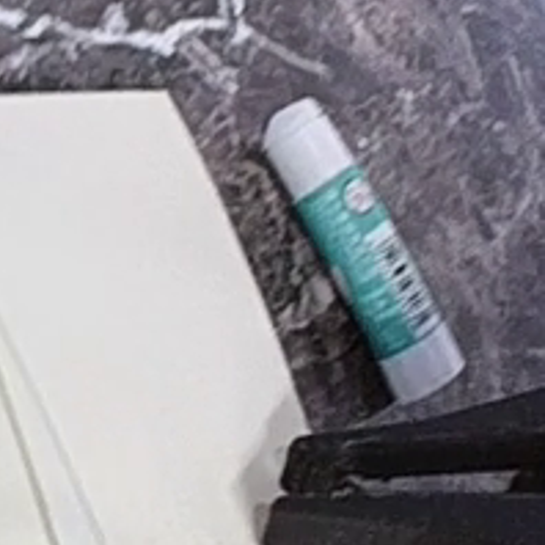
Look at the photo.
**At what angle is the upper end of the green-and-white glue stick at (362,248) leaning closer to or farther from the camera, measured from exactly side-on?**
4° closer to the camera

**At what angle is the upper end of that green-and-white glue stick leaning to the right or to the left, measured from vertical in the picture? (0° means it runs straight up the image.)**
28° to the left

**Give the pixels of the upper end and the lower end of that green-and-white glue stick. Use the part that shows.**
(282,111) and (433,392)

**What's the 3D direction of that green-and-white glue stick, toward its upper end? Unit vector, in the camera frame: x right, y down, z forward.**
x=-0.50, y=-0.86, z=-0.04

